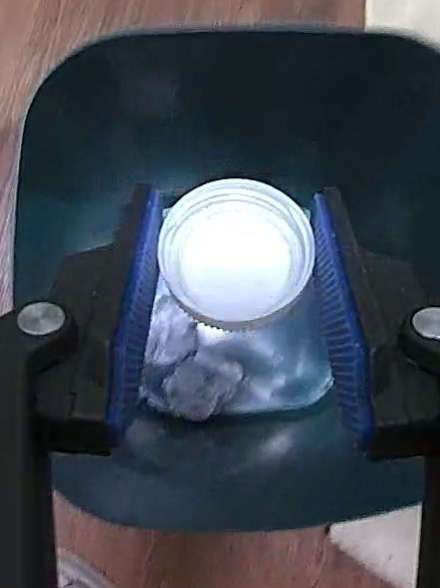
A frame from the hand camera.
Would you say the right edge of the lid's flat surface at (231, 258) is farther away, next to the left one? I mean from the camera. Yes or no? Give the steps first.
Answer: Normal (right, down, forward): (-0.18, -0.02, -0.98)
Result: No.
